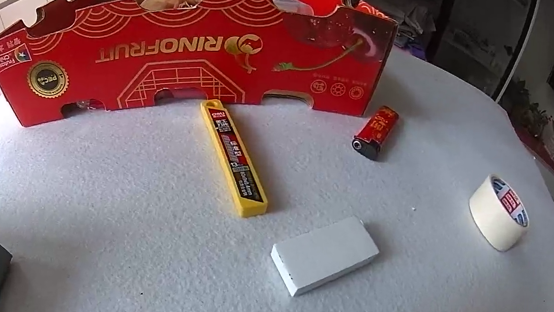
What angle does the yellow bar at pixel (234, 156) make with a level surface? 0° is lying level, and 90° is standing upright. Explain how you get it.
Ends: upper (209, 98); lower (256, 216)
Axis, lower to upper (right, down, forward): x=-0.34, y=-0.68, z=0.65
Up: x=0.16, y=-0.73, z=-0.66
Result: 0 degrees

